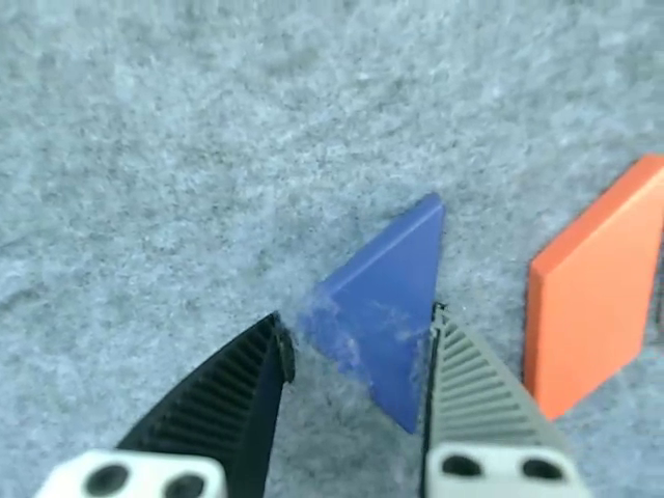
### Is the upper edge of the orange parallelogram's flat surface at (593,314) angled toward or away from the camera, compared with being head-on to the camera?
Toward

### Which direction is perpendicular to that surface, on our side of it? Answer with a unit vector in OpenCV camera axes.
x=0.03, y=0.40, z=-0.91

